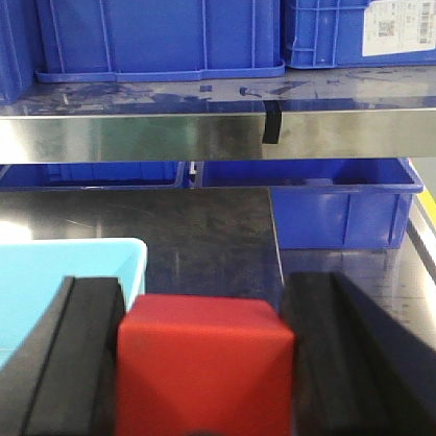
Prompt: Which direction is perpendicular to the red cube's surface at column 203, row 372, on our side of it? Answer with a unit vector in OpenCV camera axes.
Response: (0.10, 0.25, -0.96)

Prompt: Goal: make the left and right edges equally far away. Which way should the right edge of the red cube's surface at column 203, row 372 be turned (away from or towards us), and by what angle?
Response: Turn it 5° towards us.

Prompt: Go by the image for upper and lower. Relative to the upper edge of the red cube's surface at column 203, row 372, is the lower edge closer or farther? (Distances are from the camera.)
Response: Farther.

